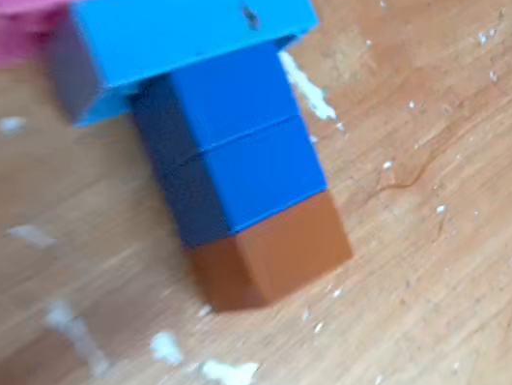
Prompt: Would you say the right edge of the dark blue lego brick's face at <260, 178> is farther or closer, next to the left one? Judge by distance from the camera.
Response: farther

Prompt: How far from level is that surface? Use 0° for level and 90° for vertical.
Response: 2 degrees

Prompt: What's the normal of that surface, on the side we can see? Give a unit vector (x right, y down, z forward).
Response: x=0.45, y=-0.19, z=-0.87

